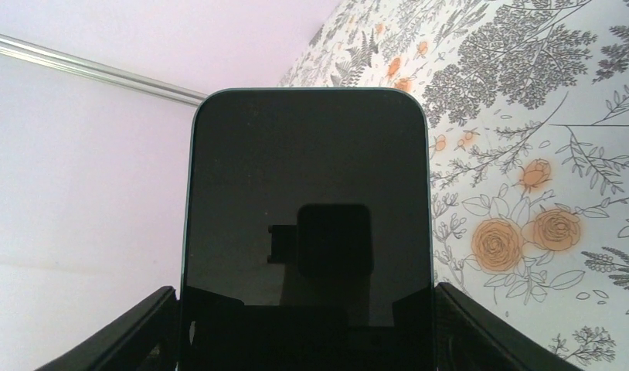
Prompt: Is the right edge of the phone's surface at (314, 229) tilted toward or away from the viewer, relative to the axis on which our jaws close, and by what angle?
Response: 1° away from the viewer

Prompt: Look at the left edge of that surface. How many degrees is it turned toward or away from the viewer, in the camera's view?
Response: 1° toward the viewer

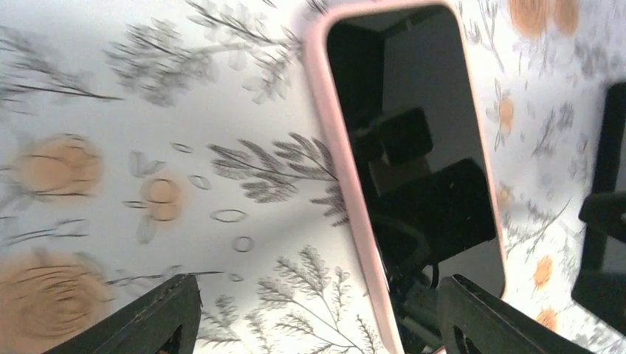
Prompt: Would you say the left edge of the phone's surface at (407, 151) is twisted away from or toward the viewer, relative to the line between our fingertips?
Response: toward the viewer

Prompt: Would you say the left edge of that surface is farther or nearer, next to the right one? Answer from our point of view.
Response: nearer

